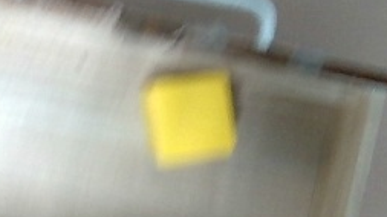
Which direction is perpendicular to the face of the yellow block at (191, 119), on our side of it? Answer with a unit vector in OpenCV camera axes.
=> (0.18, 0.16, -0.97)
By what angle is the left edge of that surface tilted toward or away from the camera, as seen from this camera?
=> toward by 11°
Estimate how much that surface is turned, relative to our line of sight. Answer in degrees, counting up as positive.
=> -11
